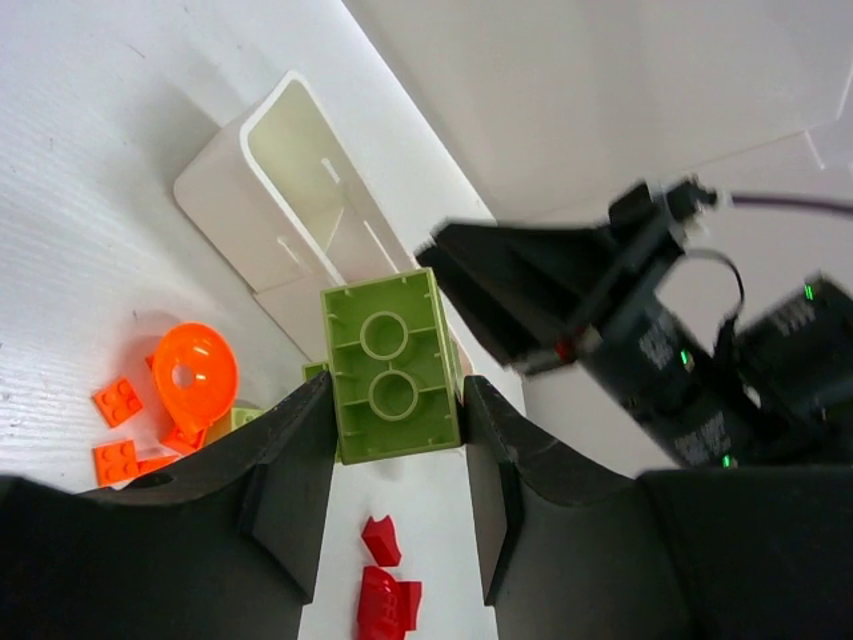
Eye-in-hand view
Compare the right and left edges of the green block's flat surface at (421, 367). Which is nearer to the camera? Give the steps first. Normal (right, down, forward): x=-0.13, y=-0.24, z=-0.96
Result: the right edge
